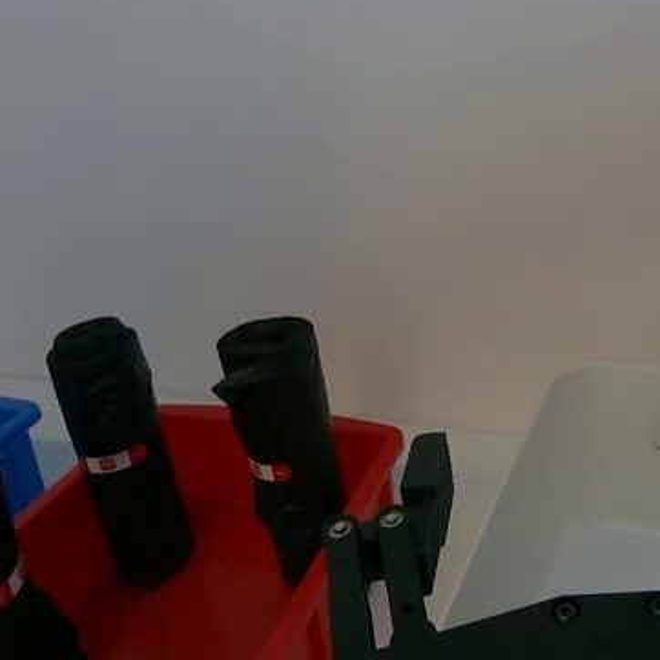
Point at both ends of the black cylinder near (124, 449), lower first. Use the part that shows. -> (162, 582) and (87, 321)
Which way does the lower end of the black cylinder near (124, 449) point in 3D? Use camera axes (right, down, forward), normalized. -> (0.13, 0.86, 0.48)
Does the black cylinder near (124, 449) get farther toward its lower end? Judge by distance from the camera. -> Yes
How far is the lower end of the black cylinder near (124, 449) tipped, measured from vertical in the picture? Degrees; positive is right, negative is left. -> 16
